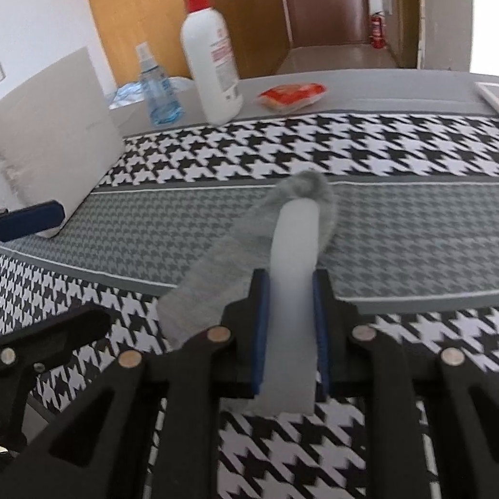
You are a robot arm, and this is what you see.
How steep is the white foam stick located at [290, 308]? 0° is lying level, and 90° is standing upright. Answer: 3°.
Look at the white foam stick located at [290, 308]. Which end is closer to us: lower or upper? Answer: The lower end.
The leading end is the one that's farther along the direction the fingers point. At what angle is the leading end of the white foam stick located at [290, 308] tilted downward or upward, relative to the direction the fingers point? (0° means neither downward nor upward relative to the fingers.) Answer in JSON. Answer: {"direction": "up", "degrees": 31}
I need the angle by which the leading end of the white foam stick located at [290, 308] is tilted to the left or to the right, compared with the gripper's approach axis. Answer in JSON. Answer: {"direction": "right", "degrees": 3}
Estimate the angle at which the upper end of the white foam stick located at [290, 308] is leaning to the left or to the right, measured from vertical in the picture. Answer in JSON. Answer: {"direction": "right", "degrees": 3}
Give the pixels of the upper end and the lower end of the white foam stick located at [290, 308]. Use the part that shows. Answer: [296, 198] and [285, 417]
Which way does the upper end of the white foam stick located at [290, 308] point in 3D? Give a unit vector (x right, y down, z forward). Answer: [0.13, -0.82, 0.55]
